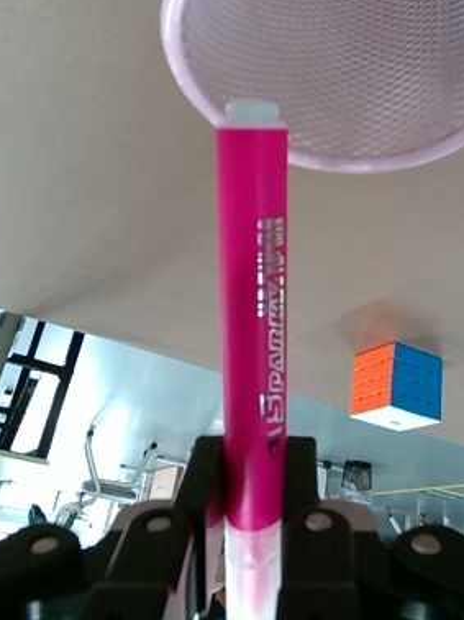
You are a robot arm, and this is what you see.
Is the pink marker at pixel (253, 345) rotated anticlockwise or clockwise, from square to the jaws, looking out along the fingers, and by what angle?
2 deg clockwise.
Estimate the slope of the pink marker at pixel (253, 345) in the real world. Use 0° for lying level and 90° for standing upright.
46 deg.
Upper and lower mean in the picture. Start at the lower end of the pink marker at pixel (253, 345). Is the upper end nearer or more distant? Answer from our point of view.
Nearer.
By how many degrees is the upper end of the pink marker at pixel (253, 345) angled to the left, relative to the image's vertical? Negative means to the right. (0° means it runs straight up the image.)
0
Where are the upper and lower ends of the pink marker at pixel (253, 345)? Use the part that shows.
(255, 102) and (252, 619)
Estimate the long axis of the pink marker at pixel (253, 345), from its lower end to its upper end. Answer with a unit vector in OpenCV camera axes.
(-0.01, -0.93, -0.36)
